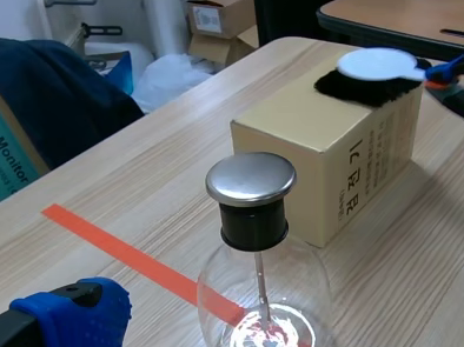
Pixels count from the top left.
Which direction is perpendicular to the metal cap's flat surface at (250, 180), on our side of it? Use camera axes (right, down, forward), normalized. (-0.13, -0.83, -0.55)
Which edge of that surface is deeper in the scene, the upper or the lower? upper
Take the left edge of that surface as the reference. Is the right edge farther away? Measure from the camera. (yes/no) no
